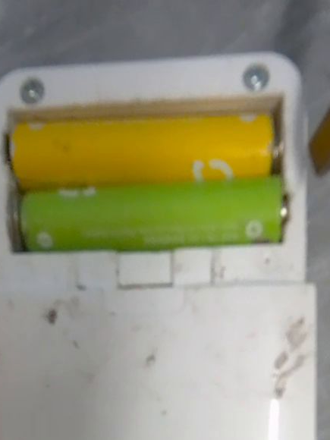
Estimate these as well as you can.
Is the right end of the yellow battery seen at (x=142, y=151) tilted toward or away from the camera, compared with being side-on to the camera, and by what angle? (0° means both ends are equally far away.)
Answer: 6 degrees toward.
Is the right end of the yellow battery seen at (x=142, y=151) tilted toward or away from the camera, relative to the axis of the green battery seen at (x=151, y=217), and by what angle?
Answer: 2 degrees away.
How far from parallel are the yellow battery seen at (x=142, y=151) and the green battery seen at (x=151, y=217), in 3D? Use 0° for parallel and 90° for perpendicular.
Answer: 3 degrees.
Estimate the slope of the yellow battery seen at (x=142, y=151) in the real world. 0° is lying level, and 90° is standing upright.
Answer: 10 degrees.
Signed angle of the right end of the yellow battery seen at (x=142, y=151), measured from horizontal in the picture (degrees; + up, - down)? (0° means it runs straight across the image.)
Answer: 2
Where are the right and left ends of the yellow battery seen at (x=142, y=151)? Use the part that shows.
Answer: (x=274, y=146) and (x=10, y=156)
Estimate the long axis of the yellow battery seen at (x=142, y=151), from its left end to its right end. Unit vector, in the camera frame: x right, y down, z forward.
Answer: [1.00, -0.02, -0.06]
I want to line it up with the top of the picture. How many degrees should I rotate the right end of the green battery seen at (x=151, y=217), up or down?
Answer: Turn it 3 degrees down.
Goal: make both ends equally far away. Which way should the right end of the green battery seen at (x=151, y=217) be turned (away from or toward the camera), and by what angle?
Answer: Turn it 7 degrees away from the camera.
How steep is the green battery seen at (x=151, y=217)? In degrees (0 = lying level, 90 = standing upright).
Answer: 8 degrees.
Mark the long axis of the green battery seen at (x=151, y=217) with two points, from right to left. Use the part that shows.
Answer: (x=285, y=209) and (x=19, y=225)
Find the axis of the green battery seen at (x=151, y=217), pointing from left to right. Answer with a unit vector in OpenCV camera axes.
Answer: [0.99, -0.05, -0.09]
